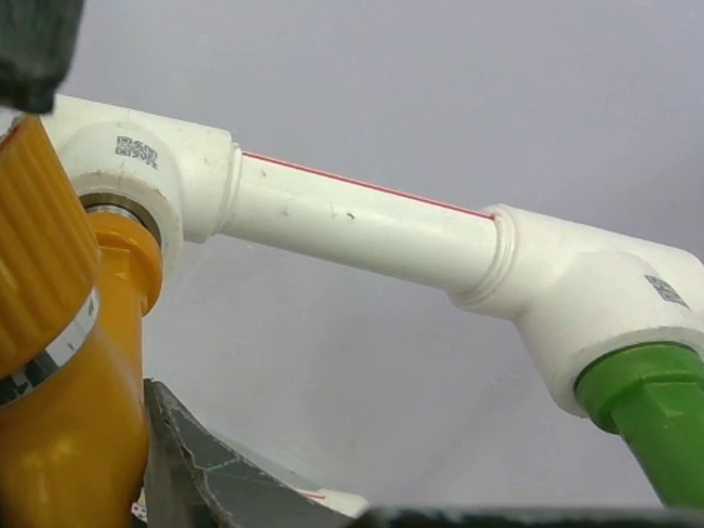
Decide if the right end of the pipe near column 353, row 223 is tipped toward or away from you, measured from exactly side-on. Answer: away
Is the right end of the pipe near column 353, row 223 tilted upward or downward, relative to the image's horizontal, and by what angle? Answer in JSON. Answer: {"direction": "down", "degrees": 15}
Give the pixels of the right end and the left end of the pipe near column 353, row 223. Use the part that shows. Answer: column 492, row 260 and column 230, row 191
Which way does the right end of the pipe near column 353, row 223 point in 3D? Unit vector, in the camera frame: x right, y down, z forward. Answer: [0.88, 0.26, 0.39]
